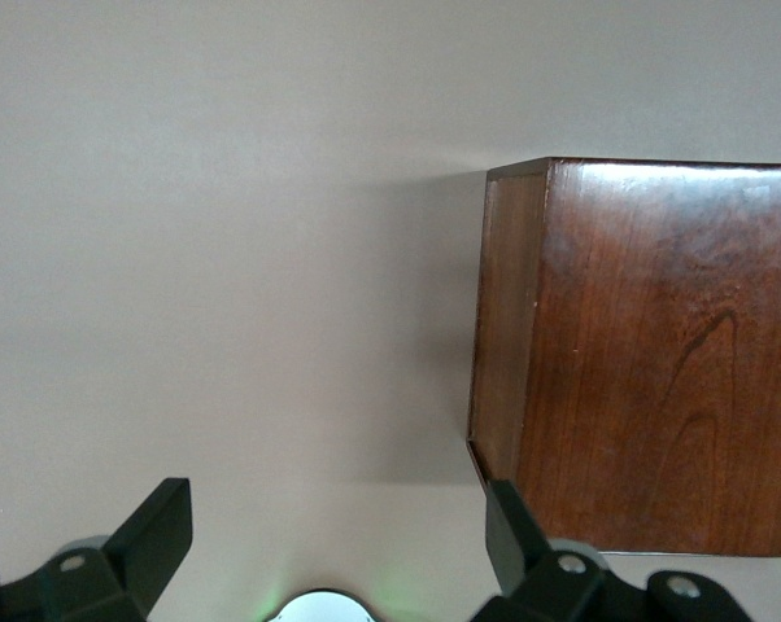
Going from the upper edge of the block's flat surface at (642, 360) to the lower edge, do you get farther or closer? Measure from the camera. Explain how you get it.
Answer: Normal (right, down, forward): [0.03, 0.22, -0.98]
Result: Farther.
